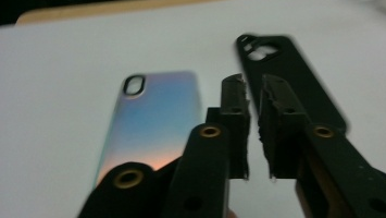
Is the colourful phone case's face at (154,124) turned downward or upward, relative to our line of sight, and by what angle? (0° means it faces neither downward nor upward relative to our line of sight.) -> 39 deg upward.
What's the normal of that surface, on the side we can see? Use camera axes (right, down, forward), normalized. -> [-0.05, -0.67, -0.74]
